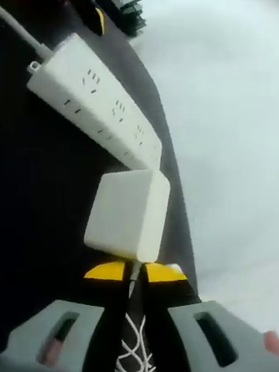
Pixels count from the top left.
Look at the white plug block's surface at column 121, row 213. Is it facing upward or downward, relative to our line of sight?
up
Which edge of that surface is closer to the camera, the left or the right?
right
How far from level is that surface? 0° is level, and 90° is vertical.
86 degrees
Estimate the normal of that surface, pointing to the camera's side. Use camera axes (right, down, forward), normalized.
[-0.39, -0.44, -0.81]
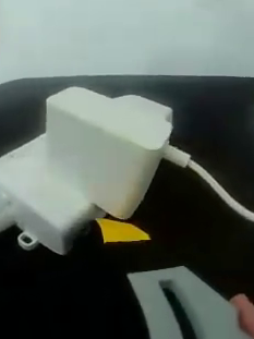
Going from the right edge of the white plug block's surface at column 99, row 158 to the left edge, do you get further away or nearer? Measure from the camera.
further away
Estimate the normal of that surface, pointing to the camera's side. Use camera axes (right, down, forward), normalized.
[-0.44, 0.49, -0.75]
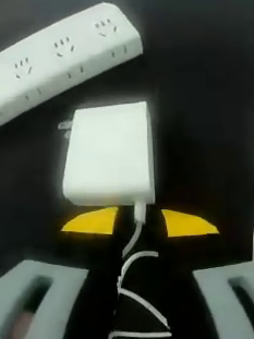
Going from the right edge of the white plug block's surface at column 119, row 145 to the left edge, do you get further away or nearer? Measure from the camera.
further away
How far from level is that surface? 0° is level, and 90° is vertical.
7 degrees
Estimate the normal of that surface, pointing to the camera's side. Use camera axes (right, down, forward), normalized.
[-0.18, -0.51, -0.84]
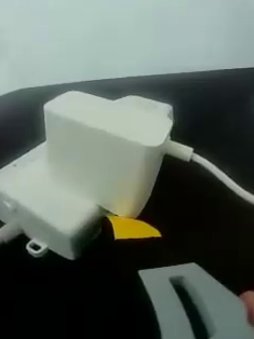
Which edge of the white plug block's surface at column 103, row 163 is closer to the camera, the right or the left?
right
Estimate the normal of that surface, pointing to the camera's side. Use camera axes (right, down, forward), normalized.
[-0.36, 0.55, -0.75]
